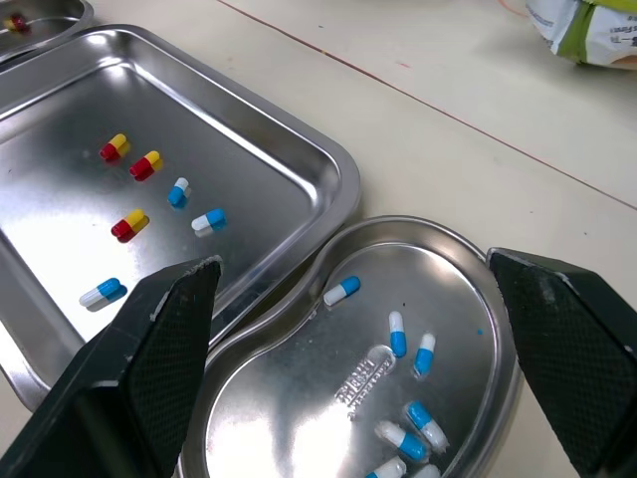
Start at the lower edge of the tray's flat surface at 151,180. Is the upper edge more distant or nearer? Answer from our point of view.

More distant.

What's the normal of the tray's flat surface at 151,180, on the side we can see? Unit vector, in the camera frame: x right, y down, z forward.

[-0.03, -0.55, -0.83]

